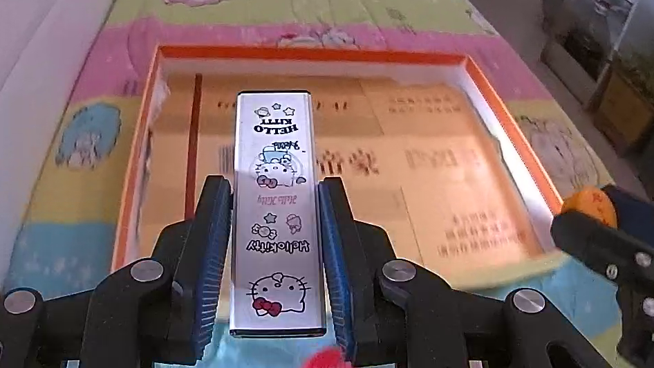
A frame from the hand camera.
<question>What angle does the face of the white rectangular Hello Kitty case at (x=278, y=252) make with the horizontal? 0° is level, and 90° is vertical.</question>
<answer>17°</answer>
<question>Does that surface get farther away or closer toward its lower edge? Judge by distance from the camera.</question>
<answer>closer</answer>
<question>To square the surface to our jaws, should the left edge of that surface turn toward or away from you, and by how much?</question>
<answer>turn it 3° away from me</answer>
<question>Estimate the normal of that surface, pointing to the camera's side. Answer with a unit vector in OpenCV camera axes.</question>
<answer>[0.17, -0.36, -0.92]</answer>
